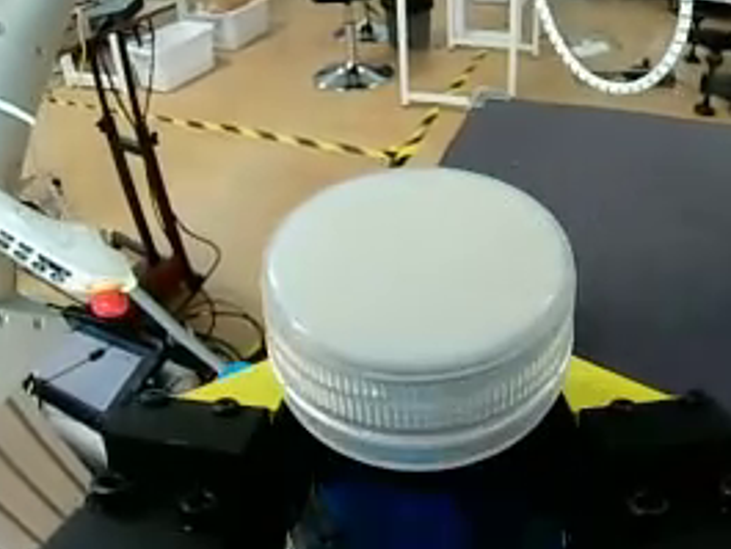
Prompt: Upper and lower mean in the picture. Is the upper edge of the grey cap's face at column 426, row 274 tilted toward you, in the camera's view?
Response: No

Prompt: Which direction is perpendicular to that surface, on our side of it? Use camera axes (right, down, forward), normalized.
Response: (-0.08, -0.63, -0.78)

